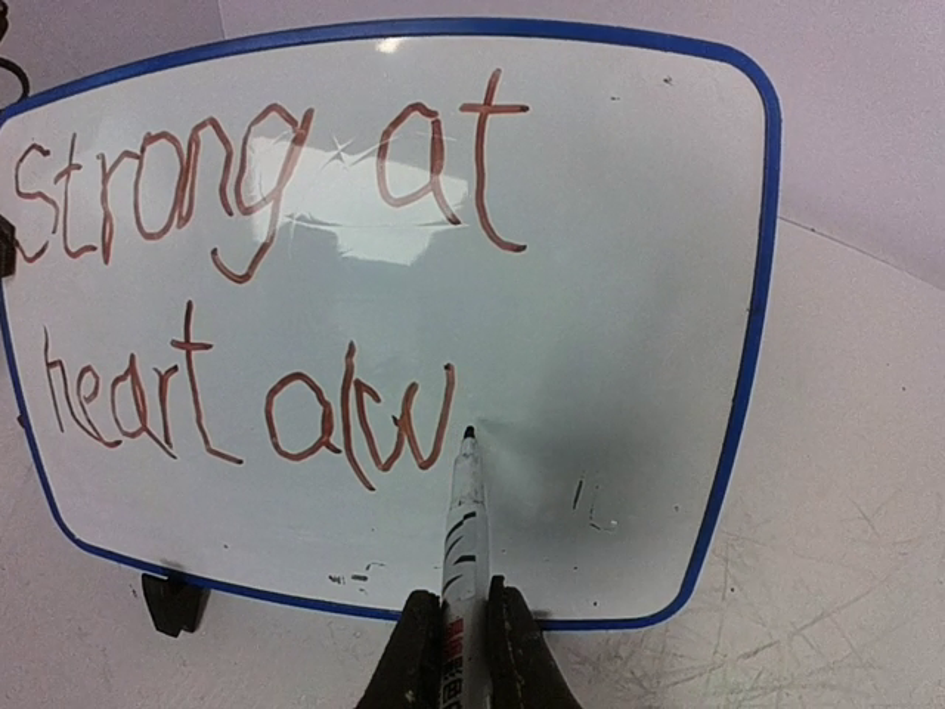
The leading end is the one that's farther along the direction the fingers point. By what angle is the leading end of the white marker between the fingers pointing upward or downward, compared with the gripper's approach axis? 5 deg downward
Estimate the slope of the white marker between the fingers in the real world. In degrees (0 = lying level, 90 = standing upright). 28 deg
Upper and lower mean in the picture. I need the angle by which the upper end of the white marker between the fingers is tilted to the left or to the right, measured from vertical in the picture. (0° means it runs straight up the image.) 1 deg to the right
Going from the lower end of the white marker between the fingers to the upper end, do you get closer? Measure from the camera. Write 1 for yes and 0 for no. 0
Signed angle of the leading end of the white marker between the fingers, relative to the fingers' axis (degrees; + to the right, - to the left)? 2
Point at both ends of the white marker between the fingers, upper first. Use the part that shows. x=469, y=426 and x=462, y=708
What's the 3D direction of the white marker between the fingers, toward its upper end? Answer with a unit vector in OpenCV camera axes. [0.00, -0.35, 0.94]
